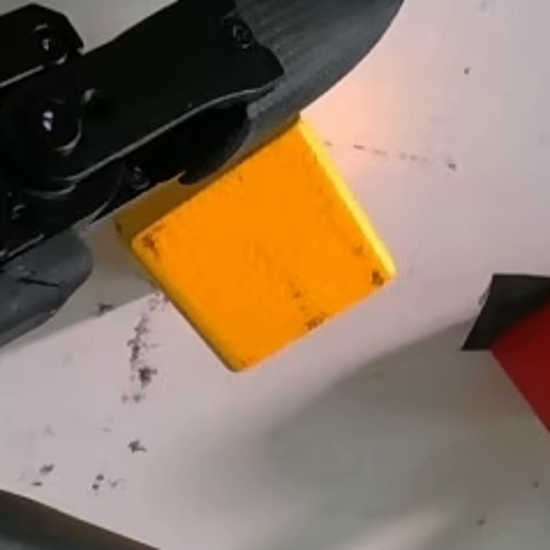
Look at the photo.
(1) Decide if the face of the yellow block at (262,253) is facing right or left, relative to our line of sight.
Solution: right
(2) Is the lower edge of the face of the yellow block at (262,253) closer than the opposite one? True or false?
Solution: false
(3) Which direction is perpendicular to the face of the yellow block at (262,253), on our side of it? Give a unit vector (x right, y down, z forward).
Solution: (0.26, 0.49, -0.83)
